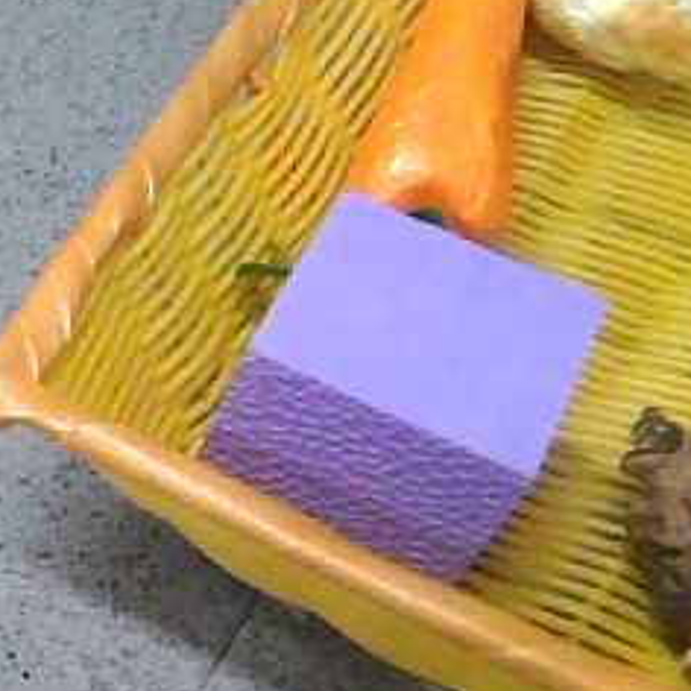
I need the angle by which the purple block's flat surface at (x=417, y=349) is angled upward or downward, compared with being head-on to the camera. upward by 43°
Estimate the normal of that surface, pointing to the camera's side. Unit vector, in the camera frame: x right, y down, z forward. [0.31, -0.65, -0.69]
